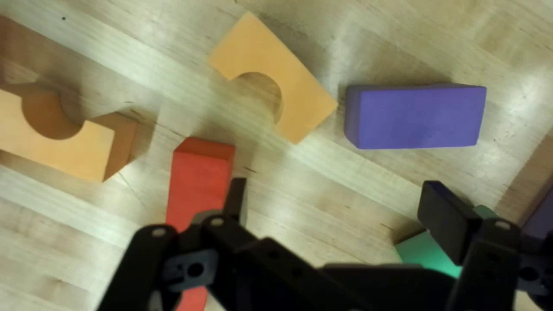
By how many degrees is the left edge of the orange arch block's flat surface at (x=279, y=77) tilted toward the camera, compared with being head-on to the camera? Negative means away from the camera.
0
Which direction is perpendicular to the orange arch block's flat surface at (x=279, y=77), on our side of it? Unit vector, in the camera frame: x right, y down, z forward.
x=-0.01, y=0.30, z=-0.95
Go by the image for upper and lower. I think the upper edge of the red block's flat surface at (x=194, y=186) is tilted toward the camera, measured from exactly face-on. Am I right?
Yes.
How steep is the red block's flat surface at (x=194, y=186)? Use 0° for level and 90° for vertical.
0°.
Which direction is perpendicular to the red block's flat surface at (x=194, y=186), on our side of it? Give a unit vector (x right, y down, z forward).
x=0.01, y=0.29, z=-0.96
